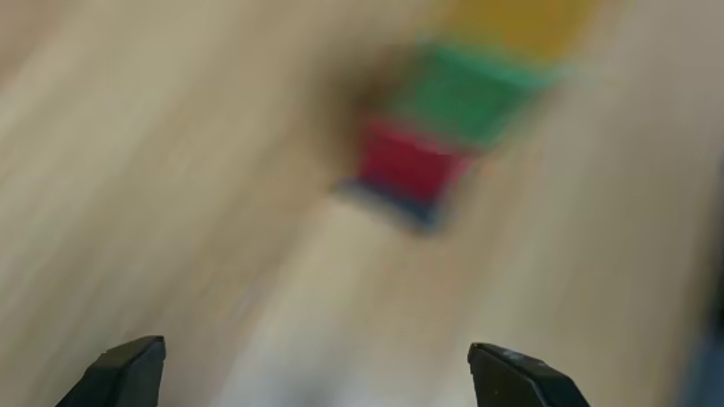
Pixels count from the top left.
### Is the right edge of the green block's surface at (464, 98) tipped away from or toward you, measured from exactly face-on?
toward me

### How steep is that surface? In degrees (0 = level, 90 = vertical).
88 degrees

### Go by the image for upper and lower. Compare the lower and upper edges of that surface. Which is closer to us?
the upper edge

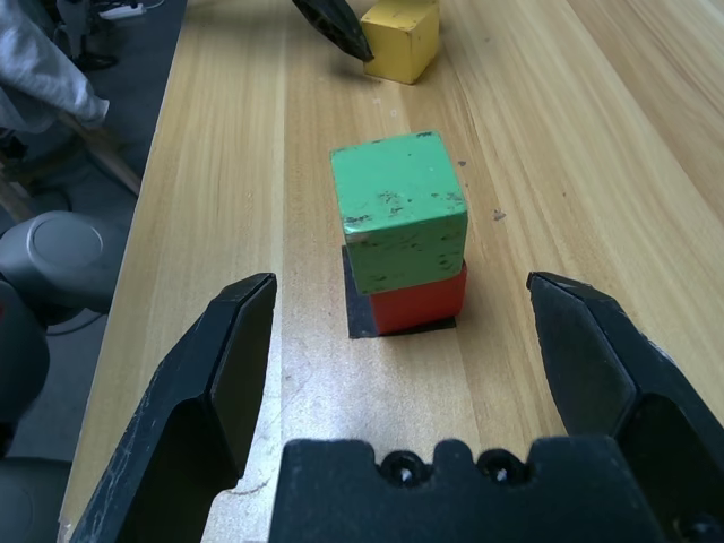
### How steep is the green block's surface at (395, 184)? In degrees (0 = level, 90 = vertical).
3 degrees

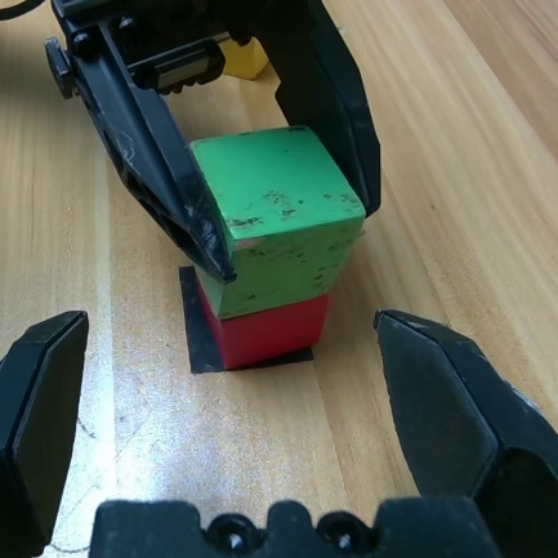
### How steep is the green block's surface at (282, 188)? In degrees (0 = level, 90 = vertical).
8 degrees

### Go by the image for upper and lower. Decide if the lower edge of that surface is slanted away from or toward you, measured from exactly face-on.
toward me

